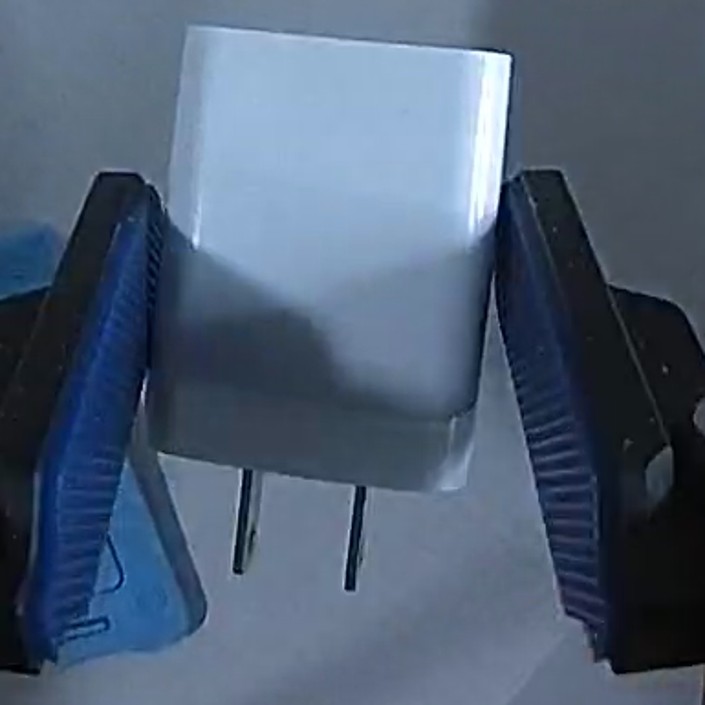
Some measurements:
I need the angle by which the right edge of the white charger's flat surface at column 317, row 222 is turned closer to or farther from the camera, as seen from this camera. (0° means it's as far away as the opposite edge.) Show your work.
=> Normal (right, down, forward): [-0.05, 0.14, -0.99]
Result: 5 degrees closer
